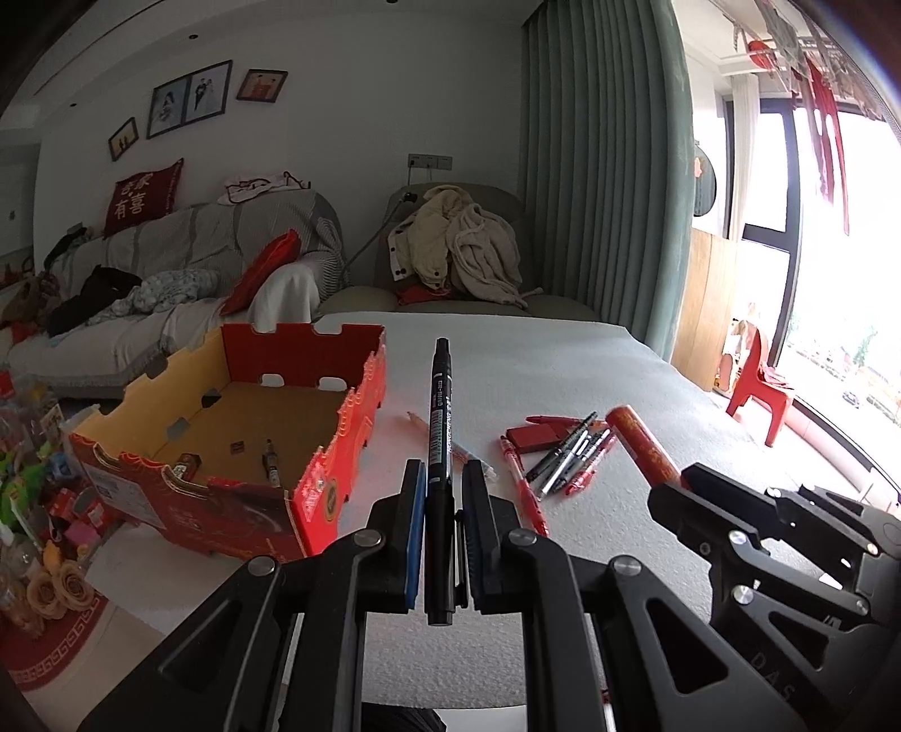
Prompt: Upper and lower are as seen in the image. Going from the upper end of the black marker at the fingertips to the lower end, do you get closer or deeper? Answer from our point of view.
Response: closer

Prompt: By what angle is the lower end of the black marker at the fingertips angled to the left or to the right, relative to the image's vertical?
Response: 0°

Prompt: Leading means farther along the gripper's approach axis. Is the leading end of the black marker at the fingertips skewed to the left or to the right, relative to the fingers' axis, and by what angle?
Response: 0°

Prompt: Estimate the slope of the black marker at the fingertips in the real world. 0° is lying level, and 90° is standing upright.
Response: 12°

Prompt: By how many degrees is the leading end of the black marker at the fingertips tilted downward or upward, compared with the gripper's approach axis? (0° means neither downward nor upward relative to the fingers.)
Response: up by 24°

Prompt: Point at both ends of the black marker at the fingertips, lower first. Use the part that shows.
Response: (439, 625) and (440, 338)

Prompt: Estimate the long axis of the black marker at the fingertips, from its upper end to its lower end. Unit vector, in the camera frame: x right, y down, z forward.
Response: x=0.02, y=0.59, z=-0.81

